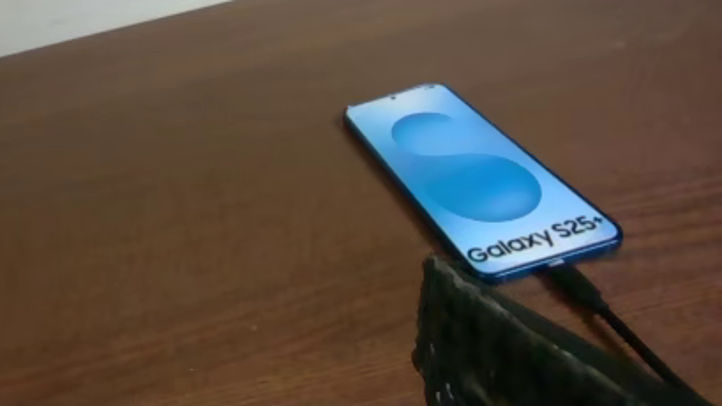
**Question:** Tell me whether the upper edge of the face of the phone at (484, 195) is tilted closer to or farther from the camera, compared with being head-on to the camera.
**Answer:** Farther

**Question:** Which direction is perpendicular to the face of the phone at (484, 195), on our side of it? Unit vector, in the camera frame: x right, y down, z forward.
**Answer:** x=-0.04, y=-0.72, z=-0.69

